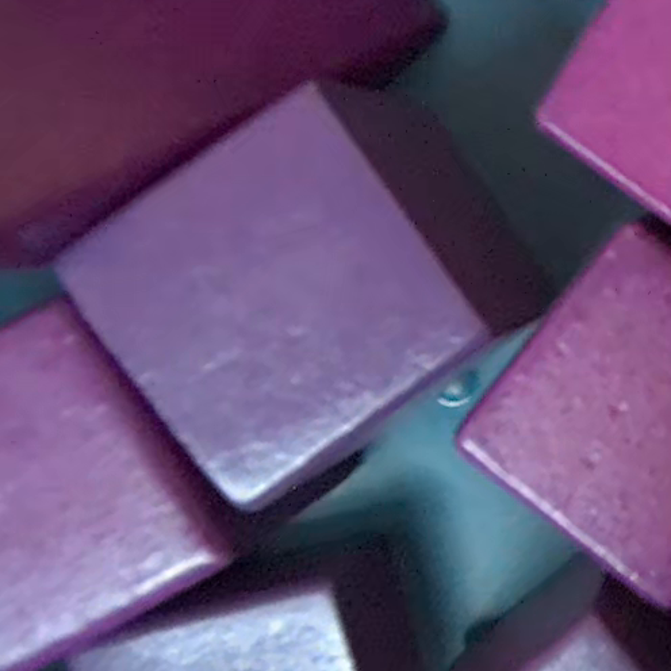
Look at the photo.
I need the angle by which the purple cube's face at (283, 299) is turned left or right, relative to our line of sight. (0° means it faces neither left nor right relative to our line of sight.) 26 deg left
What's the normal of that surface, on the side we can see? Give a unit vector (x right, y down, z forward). [-0.40, 0.16, -0.90]
